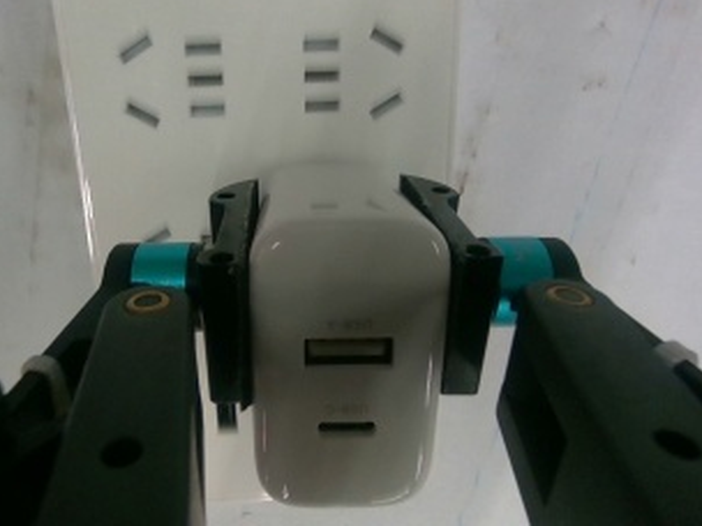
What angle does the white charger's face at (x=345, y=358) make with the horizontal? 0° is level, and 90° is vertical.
2 degrees
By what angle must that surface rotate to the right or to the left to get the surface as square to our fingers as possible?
0 degrees
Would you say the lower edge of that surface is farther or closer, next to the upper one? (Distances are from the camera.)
farther
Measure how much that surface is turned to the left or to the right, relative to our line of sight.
right by 7 degrees
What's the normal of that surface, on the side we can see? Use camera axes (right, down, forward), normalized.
(0.12, 0.32, -0.94)
